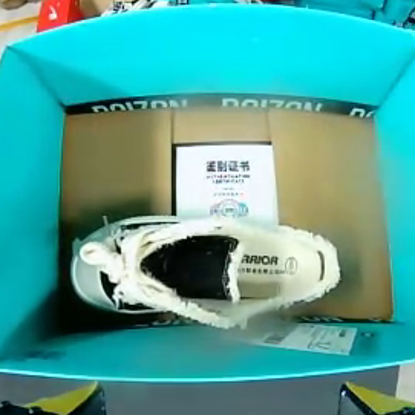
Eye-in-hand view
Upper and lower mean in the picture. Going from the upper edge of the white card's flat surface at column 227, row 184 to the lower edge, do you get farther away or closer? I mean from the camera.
closer
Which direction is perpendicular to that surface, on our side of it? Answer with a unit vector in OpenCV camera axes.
(-0.04, -0.20, -0.98)
